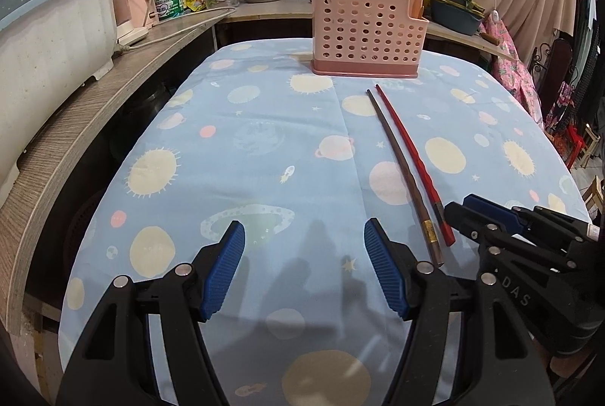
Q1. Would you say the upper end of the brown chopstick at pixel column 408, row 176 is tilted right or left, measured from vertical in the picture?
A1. left

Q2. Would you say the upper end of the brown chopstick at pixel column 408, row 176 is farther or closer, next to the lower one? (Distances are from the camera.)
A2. farther

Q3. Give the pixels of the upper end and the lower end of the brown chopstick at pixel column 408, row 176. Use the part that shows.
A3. column 367, row 89 and column 439, row 266

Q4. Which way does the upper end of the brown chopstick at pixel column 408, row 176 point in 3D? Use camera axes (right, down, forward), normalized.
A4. x=-0.05, y=-0.84, z=0.54

